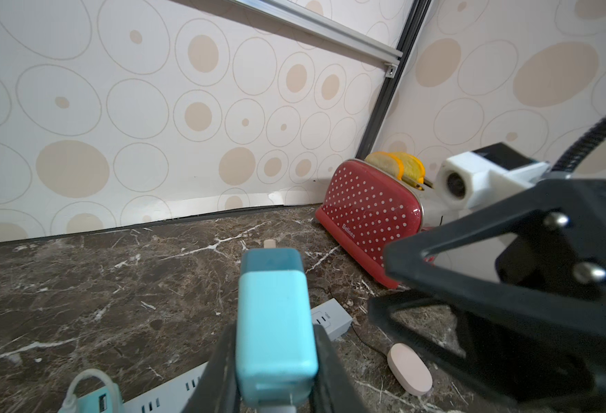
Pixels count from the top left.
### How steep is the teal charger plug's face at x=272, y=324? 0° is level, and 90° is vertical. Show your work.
Normal (right, down, forward): [0.08, -0.74, -0.67]
Up: [0.27, -0.86, -0.44]
Result: 19 degrees.

